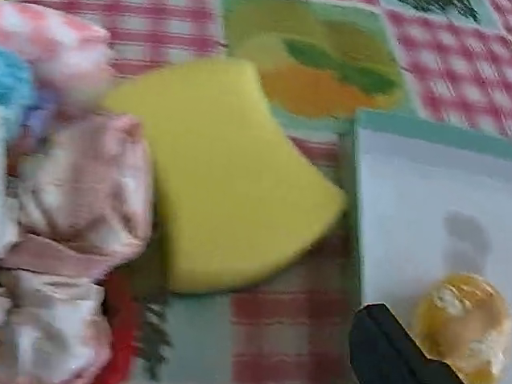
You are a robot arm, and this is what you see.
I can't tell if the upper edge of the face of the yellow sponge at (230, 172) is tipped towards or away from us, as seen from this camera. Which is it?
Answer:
away
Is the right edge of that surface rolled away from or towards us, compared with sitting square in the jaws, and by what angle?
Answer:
5 degrees away
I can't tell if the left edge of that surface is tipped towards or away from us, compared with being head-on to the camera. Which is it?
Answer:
towards
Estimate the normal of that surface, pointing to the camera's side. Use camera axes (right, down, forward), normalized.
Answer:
[0.26, -0.49, -0.83]
